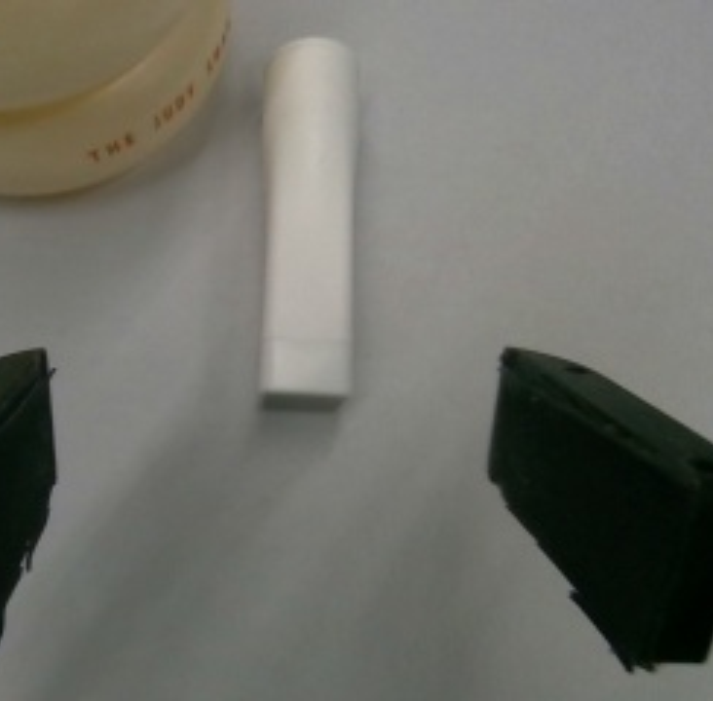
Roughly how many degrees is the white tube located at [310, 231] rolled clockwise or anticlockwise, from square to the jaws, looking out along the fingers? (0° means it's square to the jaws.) clockwise by 3 deg
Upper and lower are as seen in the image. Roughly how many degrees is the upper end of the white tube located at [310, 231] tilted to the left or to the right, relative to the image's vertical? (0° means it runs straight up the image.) 0 deg
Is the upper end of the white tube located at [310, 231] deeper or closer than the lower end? deeper
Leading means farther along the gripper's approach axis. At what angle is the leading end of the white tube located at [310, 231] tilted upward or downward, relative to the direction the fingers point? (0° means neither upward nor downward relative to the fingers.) upward by 56 deg
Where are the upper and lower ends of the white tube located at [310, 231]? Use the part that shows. [310, 39] and [310, 407]
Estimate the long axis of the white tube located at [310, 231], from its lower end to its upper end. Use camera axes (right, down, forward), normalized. (-0.02, -0.96, 0.28)
